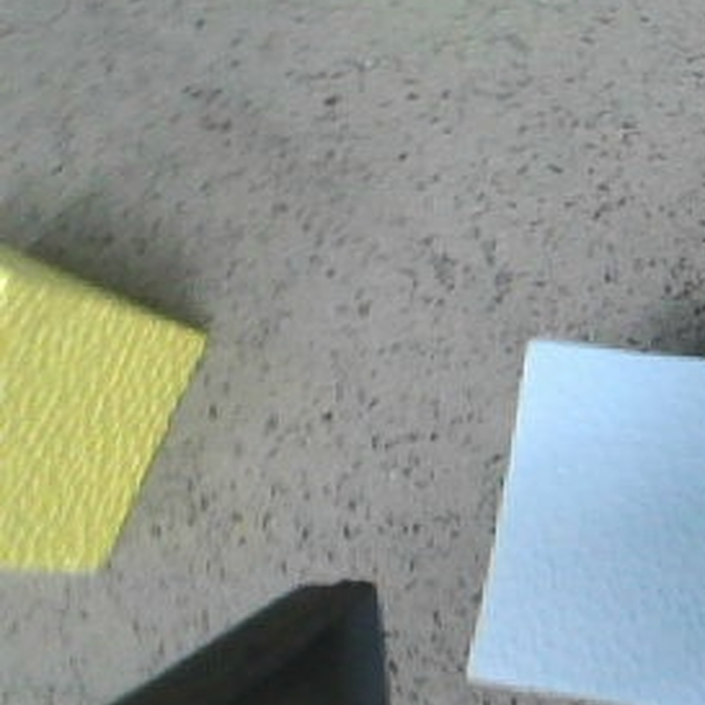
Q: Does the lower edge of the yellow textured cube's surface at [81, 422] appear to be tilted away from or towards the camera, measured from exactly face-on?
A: away
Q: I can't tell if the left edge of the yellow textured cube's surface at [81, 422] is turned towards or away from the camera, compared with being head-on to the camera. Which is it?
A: towards
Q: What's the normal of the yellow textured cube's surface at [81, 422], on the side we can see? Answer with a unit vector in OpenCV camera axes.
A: (0.77, 0.35, -0.54)
